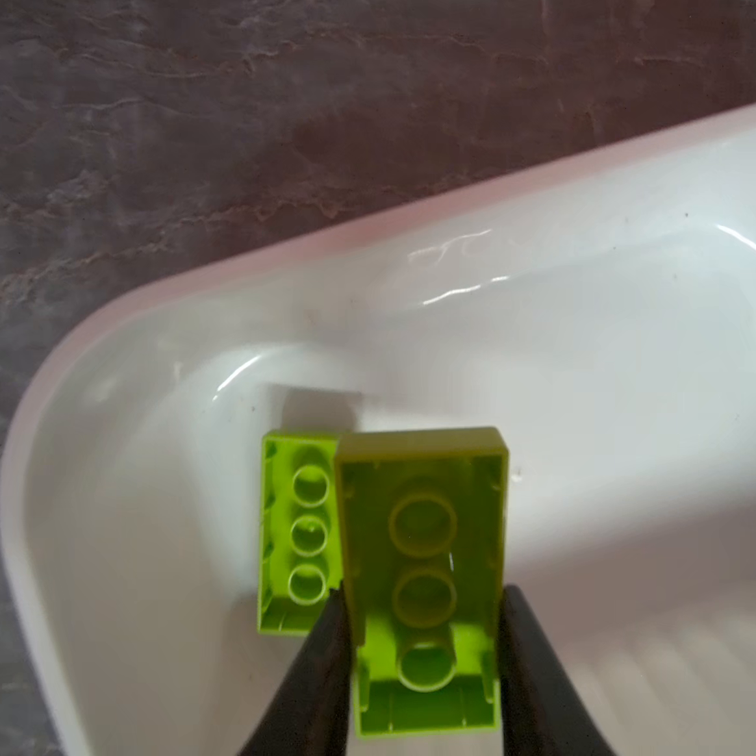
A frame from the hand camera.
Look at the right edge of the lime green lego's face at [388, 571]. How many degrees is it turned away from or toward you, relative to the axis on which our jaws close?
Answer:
Away by 3°
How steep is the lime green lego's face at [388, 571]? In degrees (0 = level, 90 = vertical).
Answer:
12°
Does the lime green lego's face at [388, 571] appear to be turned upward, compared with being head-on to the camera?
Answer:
No
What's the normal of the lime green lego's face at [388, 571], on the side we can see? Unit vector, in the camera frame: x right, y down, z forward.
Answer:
[-0.04, 0.30, -0.95]
